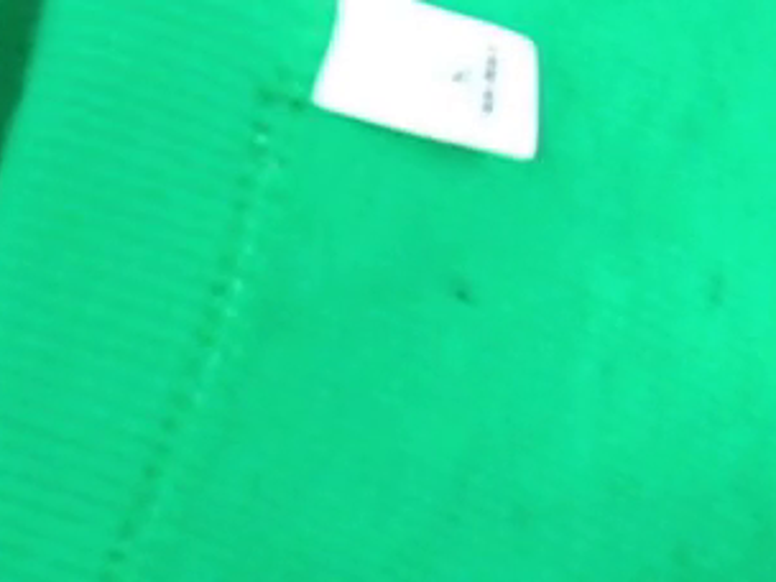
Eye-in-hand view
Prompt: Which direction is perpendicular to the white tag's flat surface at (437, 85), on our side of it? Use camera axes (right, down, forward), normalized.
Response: (0.18, -0.13, -0.97)

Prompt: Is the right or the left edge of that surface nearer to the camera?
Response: Left.

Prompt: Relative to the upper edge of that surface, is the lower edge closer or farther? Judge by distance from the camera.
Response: Closer.

